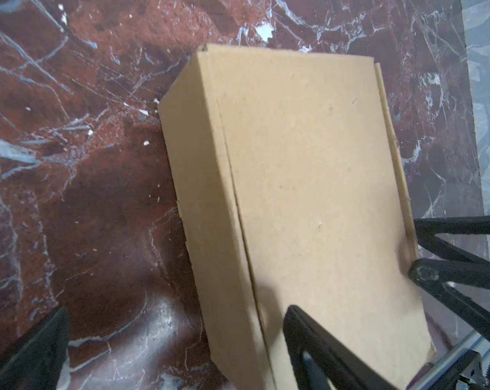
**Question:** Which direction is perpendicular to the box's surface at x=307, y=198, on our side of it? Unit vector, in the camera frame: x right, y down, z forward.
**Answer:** (0.67, -0.08, -0.73)

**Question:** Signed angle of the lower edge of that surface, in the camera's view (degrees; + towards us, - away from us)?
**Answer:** 7

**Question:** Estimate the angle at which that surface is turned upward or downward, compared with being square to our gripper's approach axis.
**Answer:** Up by 32°.

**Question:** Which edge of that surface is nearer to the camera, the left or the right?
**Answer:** Left.

